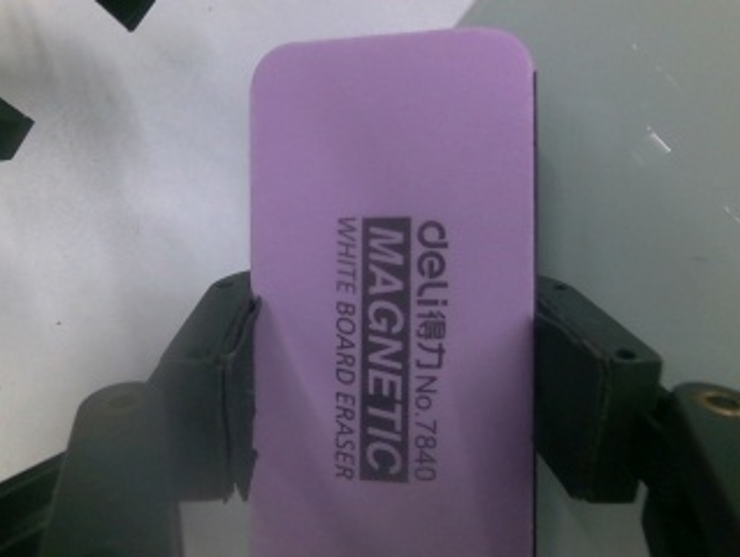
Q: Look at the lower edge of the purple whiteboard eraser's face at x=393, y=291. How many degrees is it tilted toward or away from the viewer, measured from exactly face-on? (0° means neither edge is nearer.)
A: Away by 5°
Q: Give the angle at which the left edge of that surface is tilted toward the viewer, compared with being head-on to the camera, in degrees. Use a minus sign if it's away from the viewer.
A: -1
